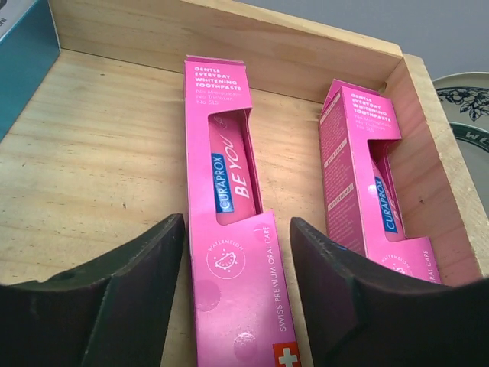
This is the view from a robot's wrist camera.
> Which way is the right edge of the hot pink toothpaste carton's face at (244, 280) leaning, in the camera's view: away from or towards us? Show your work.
Normal (right, down, forward): [0.24, -0.48, -0.85]
Result: away
